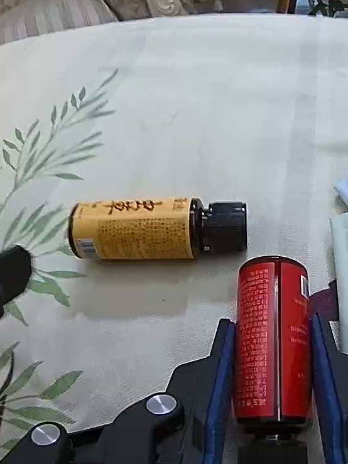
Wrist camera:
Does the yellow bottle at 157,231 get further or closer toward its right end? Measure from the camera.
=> closer
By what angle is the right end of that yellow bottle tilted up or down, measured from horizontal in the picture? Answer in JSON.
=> {"direction": "none", "degrees": 0}
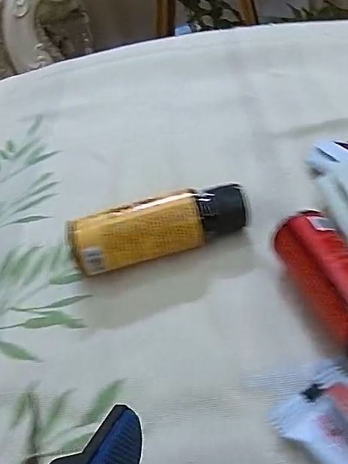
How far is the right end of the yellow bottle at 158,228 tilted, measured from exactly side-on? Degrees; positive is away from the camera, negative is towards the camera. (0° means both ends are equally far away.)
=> 2
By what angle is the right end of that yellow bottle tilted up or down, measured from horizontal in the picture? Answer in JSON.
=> {"direction": "up", "degrees": 16}
